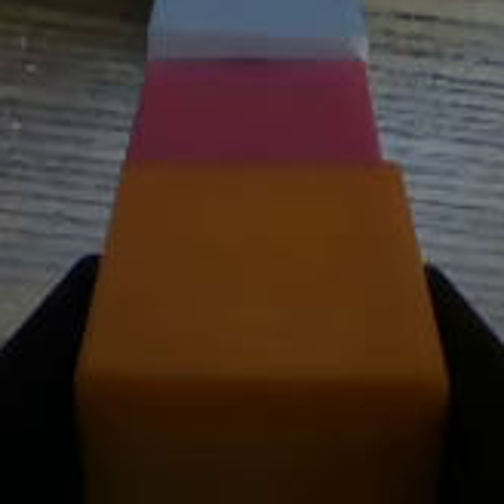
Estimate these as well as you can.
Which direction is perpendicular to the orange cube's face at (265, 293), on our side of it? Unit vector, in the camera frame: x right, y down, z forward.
x=0.04, y=-0.74, z=-0.67
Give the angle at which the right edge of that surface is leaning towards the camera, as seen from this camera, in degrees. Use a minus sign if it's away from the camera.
-4
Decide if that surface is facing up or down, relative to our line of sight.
Up.
